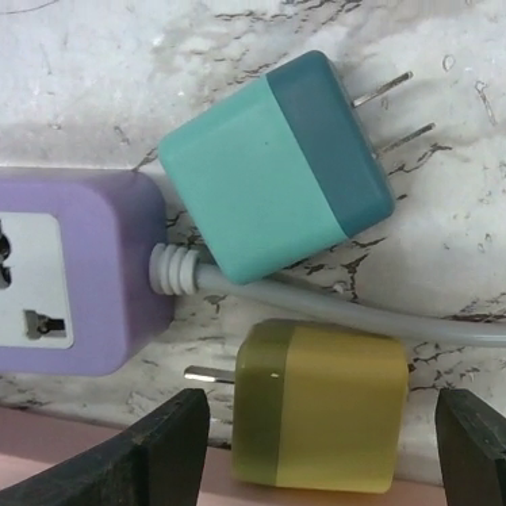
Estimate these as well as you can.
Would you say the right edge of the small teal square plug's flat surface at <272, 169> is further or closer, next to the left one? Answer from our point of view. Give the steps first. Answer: Normal (right, down, forward): (-0.26, 0.21, -0.94)
Result: Closer.
